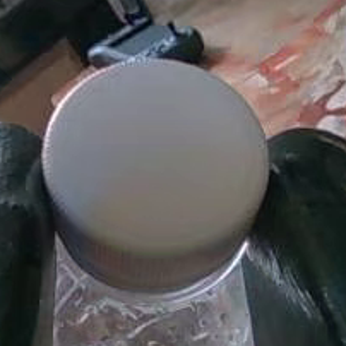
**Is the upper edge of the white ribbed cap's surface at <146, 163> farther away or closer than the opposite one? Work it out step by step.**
Normal (right, down, forward): x=0.04, y=-0.39, z=-0.92
Result: farther away

